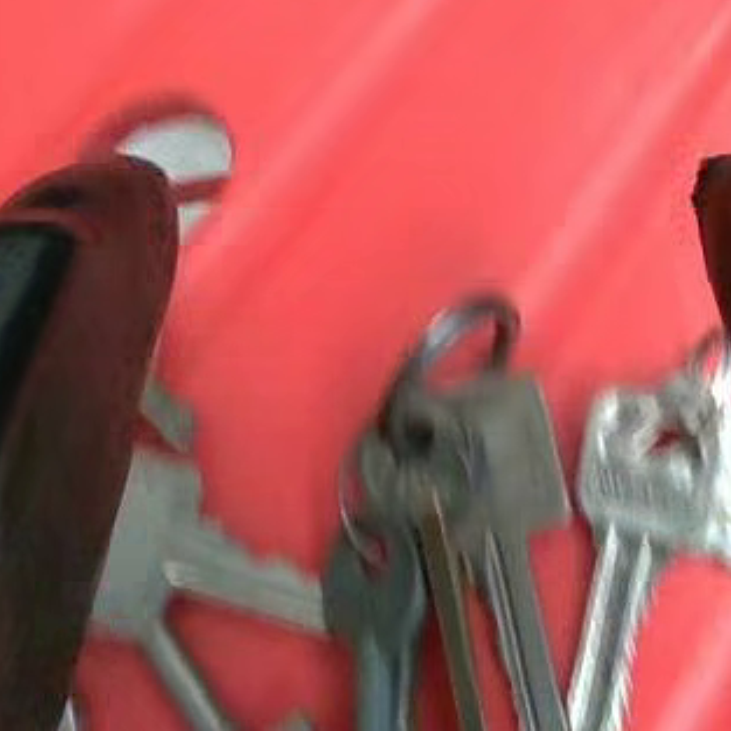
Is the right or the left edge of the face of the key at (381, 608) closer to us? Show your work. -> Normal (right, down, forward): x=-0.37, y=-0.31, z=-0.88
Result: right
